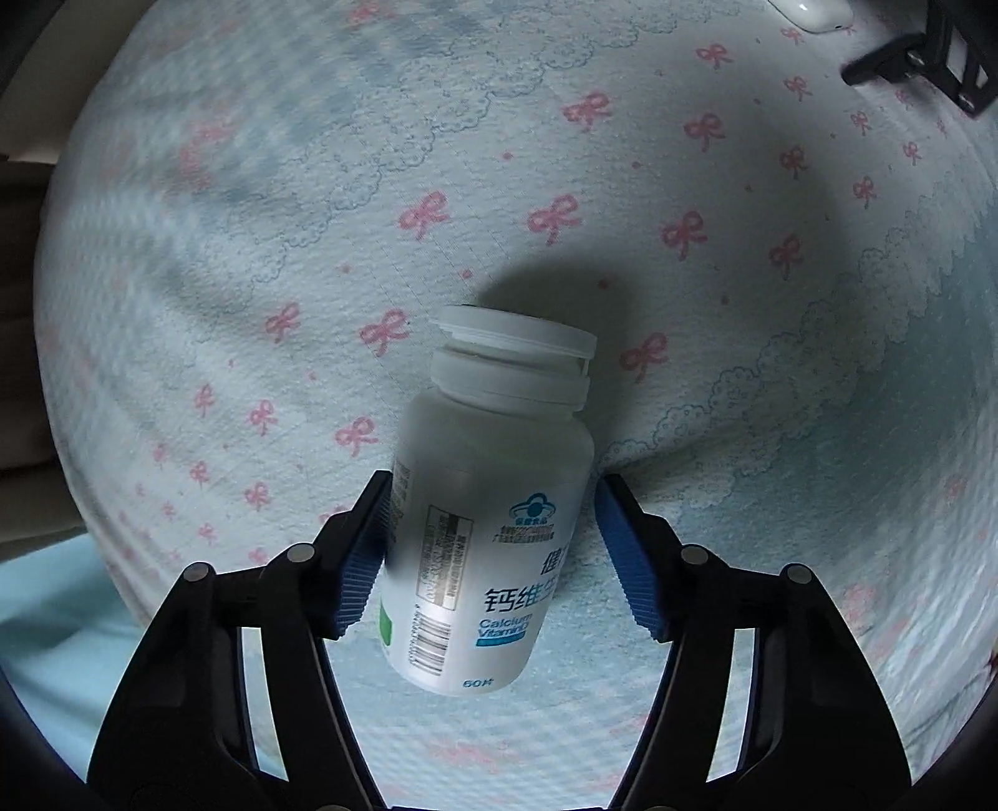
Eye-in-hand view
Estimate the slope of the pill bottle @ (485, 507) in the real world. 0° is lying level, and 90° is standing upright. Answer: 8°
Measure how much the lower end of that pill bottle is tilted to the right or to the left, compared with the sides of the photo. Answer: left by 9°
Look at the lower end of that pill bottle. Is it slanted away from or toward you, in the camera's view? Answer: away
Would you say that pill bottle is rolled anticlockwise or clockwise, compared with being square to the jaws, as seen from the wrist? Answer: clockwise
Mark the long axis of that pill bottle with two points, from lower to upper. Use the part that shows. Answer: (454, 697) and (515, 313)
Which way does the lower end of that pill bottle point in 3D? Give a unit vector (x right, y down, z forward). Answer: [-0.15, 0.99, 0.08]
